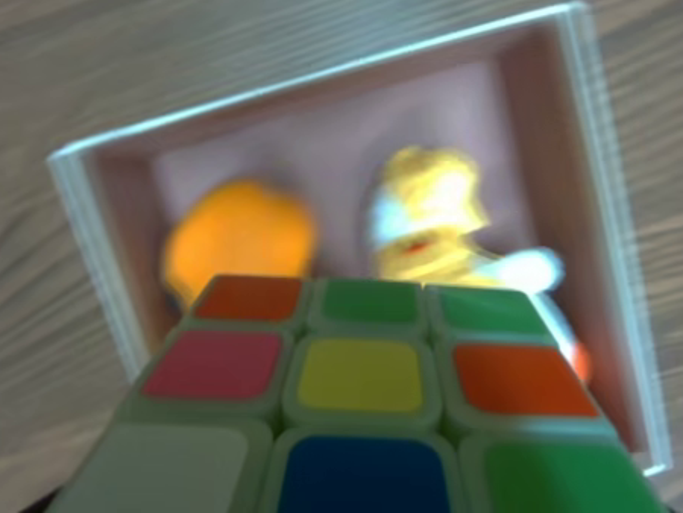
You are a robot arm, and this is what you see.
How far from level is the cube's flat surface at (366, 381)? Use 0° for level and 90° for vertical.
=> 73 degrees.
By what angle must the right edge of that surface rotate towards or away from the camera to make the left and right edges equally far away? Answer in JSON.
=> {"turn": "towards", "degrees": 3}
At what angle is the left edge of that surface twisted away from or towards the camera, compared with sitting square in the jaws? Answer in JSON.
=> {"direction": "towards", "degrees": 1}
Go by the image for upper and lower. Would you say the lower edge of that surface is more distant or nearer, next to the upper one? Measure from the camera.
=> Nearer.
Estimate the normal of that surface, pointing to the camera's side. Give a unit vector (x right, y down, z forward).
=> x=0.01, y=-0.88, z=-0.47
